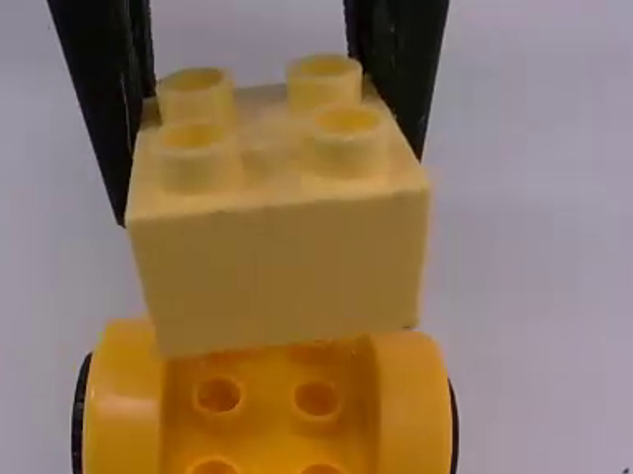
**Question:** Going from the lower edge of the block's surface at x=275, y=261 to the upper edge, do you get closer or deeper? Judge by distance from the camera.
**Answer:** Closer

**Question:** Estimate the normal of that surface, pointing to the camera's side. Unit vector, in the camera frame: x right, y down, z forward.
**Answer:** (0.13, 0.48, -0.87)

